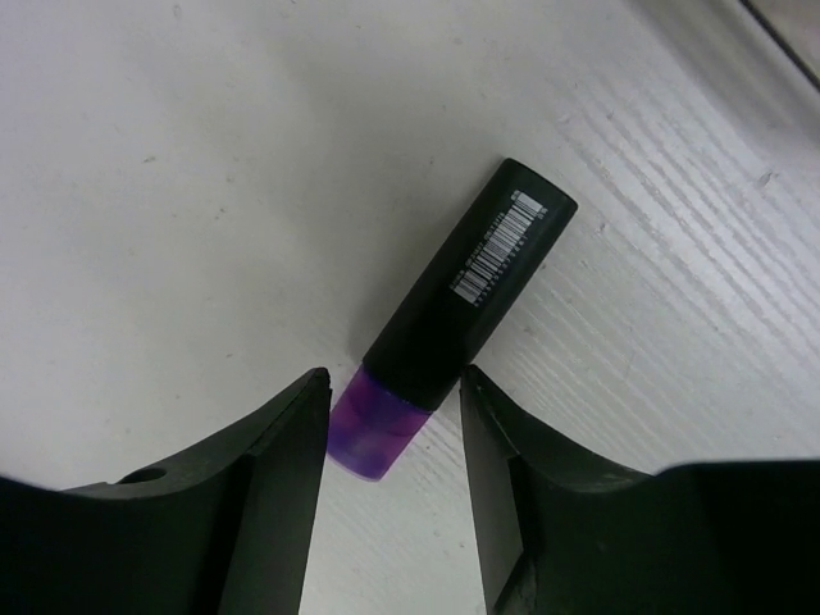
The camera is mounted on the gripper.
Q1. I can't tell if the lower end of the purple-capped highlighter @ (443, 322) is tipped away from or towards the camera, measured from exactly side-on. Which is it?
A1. Away.

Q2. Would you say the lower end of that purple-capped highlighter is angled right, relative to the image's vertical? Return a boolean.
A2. False

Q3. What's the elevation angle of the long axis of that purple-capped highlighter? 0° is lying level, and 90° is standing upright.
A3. 6°.

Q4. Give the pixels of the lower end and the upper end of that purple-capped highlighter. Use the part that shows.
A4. (341, 464) and (546, 180)

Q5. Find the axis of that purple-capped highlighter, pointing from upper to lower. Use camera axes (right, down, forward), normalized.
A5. (-0.56, 0.80, 0.21)

